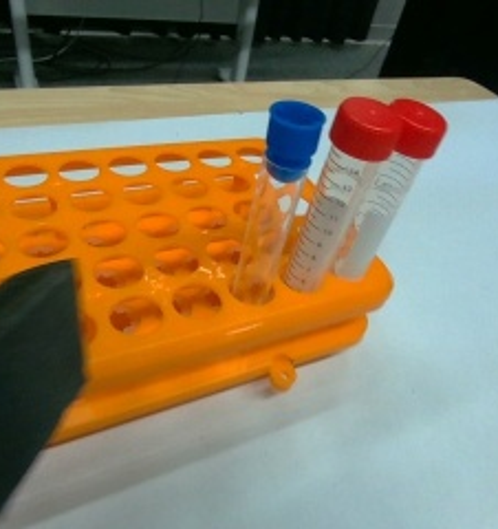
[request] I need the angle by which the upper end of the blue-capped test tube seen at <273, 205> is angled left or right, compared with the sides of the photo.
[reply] Right by 14 deg.
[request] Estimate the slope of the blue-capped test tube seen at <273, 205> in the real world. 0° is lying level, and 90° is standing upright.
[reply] 85 deg.
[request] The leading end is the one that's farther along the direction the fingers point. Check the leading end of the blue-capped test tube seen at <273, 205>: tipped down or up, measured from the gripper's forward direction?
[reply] Down.
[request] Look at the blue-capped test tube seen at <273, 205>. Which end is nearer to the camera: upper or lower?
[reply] The upper end.
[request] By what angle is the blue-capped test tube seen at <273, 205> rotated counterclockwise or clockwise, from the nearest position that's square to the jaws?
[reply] Clockwise by 11 deg.
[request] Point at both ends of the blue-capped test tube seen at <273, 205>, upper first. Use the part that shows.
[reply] <300, 102> and <248, 303>
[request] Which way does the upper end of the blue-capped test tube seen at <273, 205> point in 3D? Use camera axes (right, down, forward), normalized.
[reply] [0.15, -0.66, -0.73]
